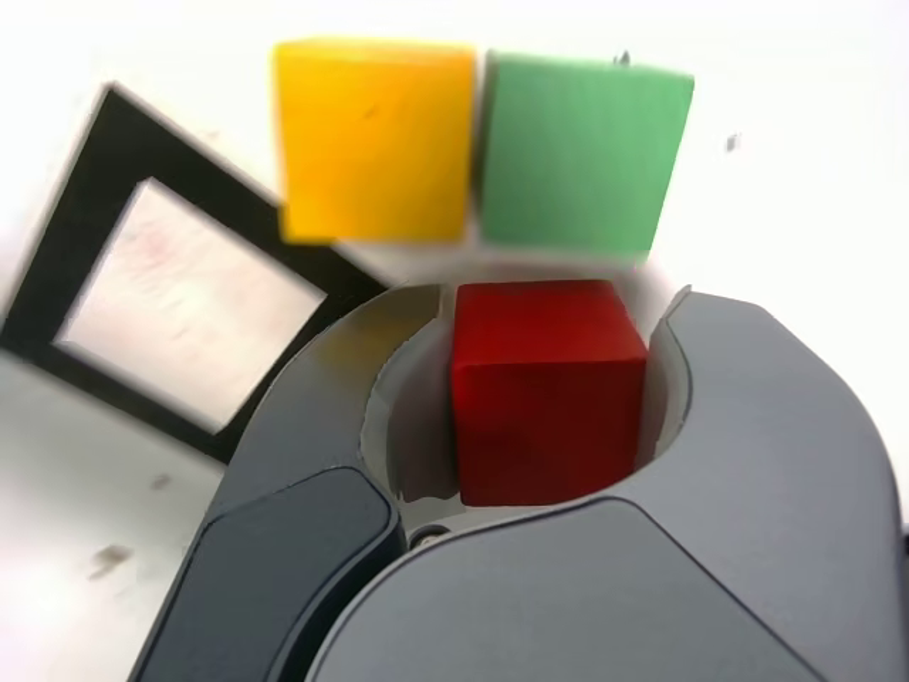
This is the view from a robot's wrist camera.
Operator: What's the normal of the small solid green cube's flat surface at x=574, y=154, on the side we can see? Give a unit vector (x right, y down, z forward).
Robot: (-0.01, 0.48, -0.87)
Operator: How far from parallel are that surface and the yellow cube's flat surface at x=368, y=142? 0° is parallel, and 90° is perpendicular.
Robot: 3°
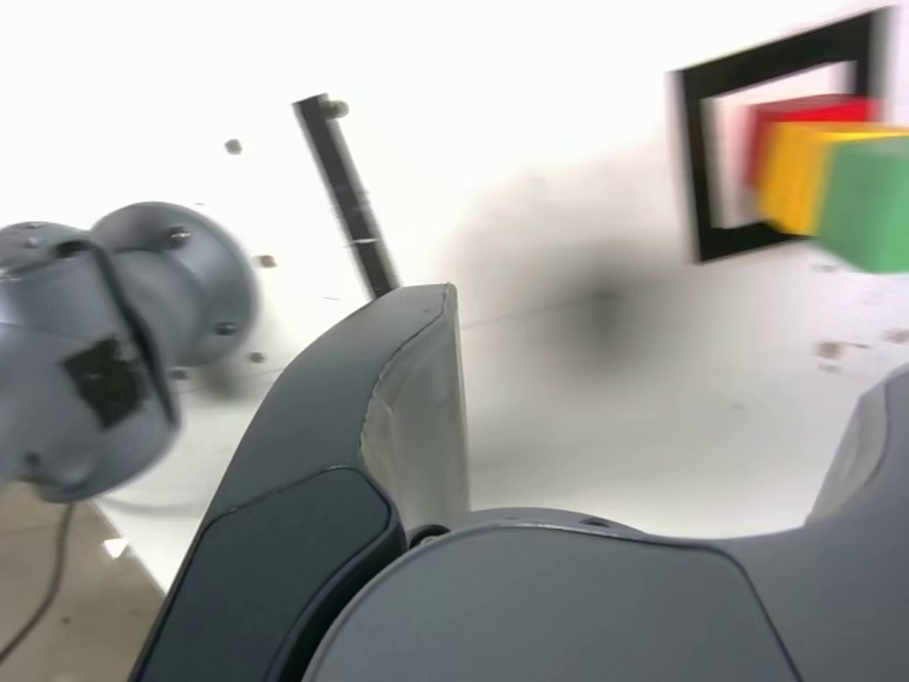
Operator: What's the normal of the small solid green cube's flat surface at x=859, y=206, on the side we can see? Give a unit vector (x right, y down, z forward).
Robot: (-0.99, 0.13, 0.07)
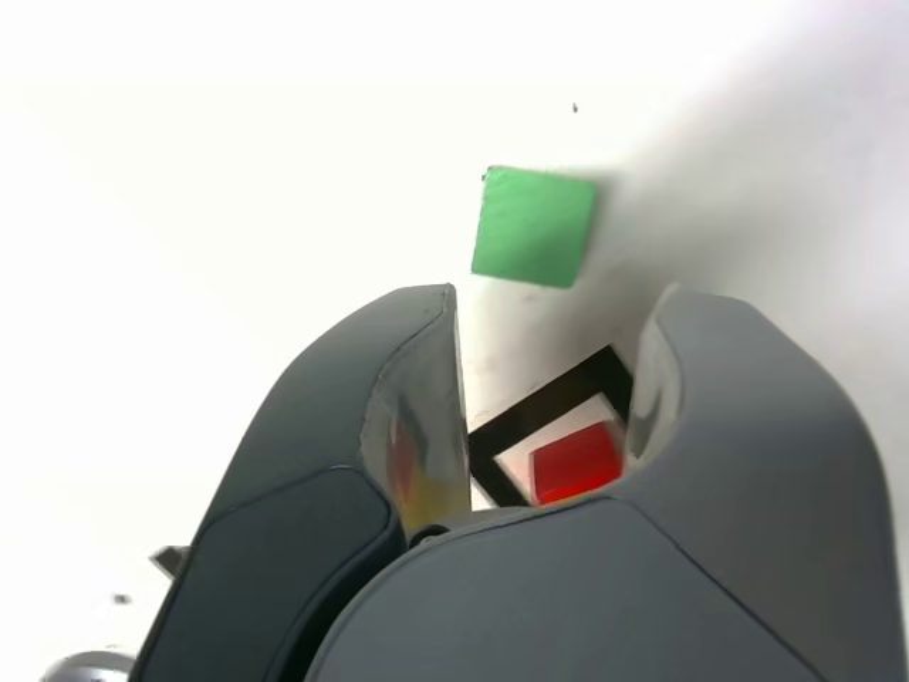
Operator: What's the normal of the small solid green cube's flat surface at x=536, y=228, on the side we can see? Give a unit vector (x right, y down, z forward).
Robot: (-0.07, 0.27, -0.96)
